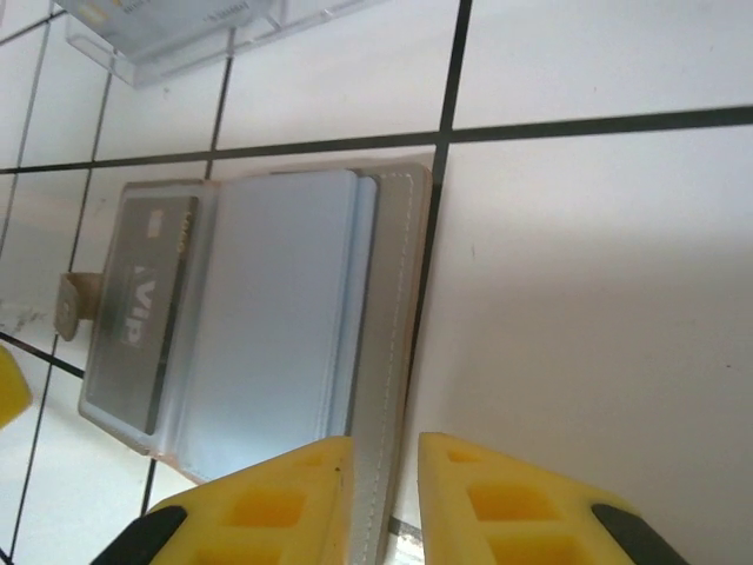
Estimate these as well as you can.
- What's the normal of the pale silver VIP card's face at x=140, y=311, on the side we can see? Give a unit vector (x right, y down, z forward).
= [-0.56, -0.16, -0.81]
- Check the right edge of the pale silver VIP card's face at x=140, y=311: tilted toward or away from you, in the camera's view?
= toward
